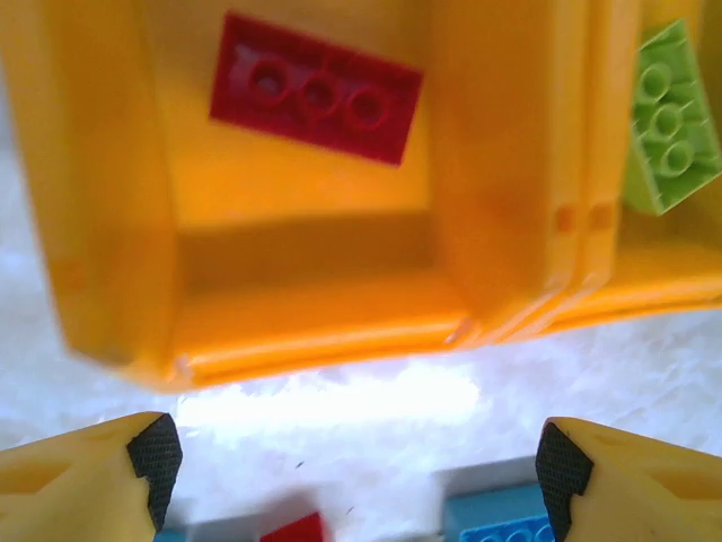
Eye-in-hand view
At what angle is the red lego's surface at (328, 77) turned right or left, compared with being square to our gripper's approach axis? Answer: right by 12°
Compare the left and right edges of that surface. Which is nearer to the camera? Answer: left
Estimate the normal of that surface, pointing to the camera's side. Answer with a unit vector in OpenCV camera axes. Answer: [0.22, 0.25, -0.94]
